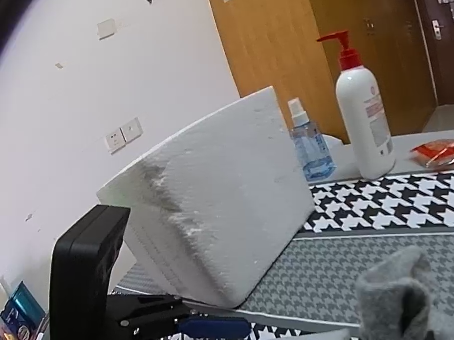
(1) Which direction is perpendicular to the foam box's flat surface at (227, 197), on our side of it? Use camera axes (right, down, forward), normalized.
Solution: x=0.60, y=-0.13, z=-0.79
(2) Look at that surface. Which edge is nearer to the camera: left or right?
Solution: Left
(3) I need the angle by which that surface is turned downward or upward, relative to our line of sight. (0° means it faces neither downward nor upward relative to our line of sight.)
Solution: 5° up
